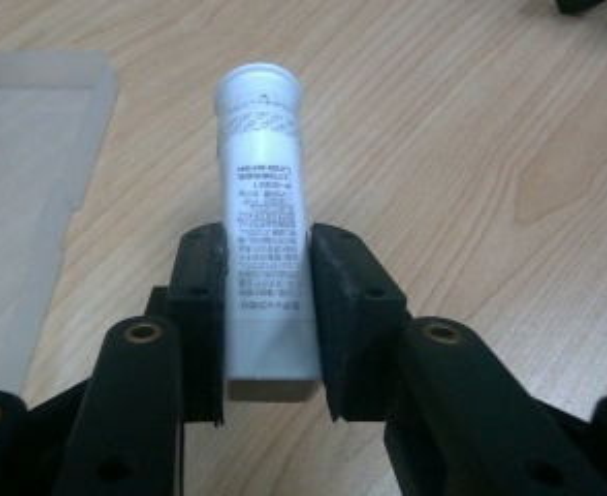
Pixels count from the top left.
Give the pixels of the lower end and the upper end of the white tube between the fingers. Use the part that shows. column 272, row 400 and column 260, row 64
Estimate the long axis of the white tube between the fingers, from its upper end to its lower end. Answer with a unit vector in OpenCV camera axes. x=0.06, y=0.91, z=-0.40
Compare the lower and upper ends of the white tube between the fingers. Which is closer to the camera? lower
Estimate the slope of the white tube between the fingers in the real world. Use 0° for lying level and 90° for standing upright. 5 degrees
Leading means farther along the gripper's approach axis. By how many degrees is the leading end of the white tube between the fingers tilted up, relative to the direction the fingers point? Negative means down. 49
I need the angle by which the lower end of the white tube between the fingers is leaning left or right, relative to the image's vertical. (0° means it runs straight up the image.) right by 2 degrees
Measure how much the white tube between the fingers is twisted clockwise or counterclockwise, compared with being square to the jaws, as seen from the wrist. 0 degrees
